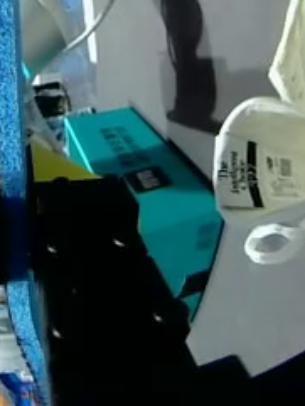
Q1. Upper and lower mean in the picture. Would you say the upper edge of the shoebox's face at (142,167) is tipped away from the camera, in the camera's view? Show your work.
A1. Normal (right, down, forward): x=0.03, y=-0.76, z=-0.64
Result: Yep

